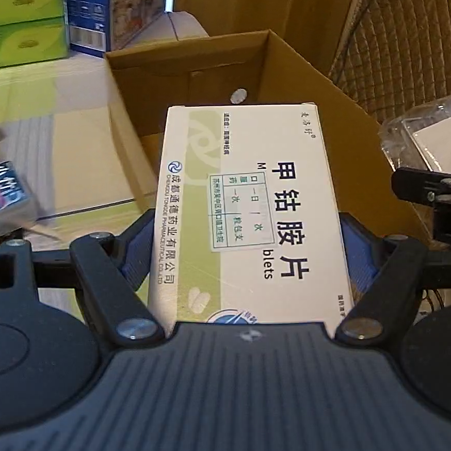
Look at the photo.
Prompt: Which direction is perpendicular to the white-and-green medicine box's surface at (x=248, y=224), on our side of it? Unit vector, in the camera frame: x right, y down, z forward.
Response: [-0.03, -0.46, -0.89]

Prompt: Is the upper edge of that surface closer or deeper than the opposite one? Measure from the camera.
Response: deeper

